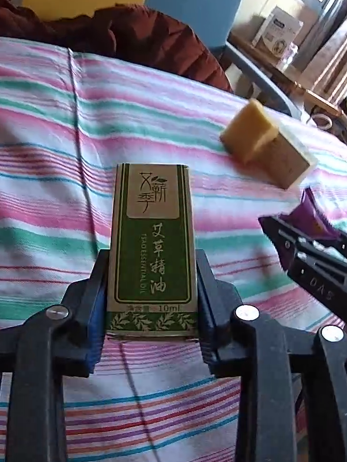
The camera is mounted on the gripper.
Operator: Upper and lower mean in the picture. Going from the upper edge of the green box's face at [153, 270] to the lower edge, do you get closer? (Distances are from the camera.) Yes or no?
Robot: Yes.
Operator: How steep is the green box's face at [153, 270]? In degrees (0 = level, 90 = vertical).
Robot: 32 degrees.
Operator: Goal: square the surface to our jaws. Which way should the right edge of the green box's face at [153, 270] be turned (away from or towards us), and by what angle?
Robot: Turn it away from us by 4 degrees.
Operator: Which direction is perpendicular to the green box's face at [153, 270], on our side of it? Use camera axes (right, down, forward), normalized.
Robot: x=0.01, y=-0.35, z=-0.94
